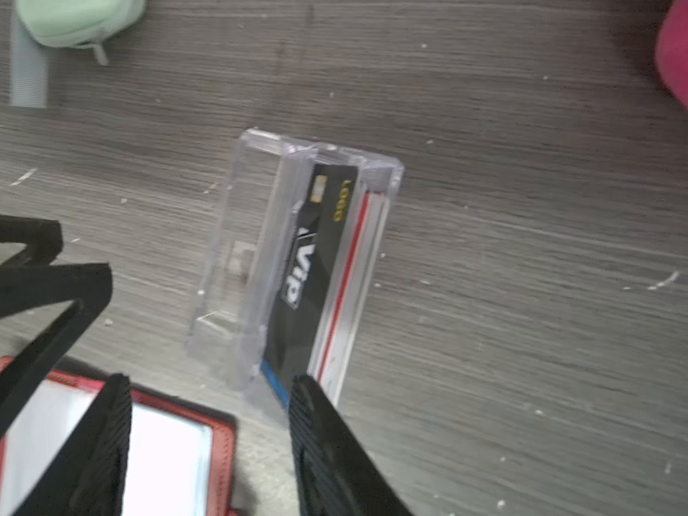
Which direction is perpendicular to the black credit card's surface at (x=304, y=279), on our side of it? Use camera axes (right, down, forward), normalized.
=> (-0.80, -0.18, -0.57)
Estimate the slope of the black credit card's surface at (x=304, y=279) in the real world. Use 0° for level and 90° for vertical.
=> 56 degrees
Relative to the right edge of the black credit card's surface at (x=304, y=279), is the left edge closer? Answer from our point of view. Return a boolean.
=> False
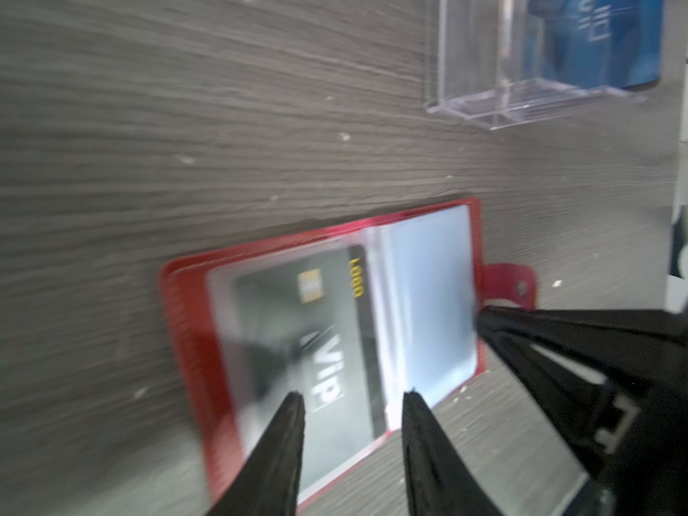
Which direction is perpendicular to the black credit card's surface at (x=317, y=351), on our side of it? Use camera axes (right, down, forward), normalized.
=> (0.49, 0.13, -0.86)
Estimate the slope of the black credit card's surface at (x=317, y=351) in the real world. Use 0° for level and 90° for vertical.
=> 3 degrees
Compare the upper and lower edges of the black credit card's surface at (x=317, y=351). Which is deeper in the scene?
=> The lower edge
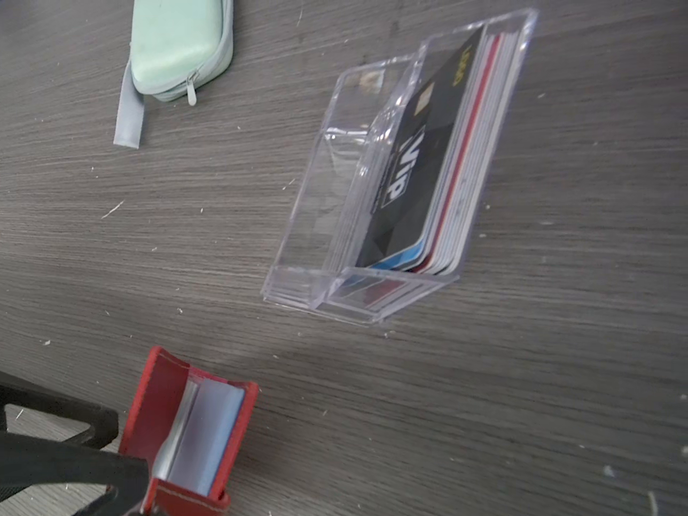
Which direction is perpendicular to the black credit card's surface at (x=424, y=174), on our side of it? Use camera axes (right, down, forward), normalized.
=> (-0.83, -0.40, -0.38)
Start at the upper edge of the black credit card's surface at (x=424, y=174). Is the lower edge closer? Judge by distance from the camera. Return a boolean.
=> True
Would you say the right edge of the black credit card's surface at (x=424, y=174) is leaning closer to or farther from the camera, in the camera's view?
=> Closer to the camera
